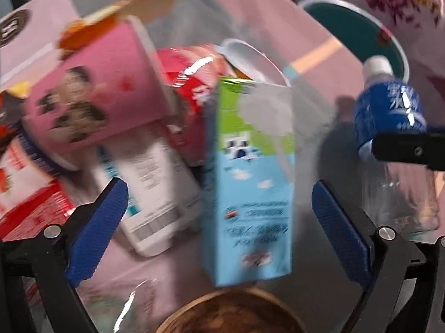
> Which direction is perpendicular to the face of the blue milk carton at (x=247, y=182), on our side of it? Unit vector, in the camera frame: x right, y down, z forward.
x=0.28, y=-0.05, z=-0.96
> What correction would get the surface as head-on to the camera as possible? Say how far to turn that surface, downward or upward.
0 degrees
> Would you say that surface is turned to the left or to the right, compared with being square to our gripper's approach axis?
Right
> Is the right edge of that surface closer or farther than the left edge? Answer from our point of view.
Farther
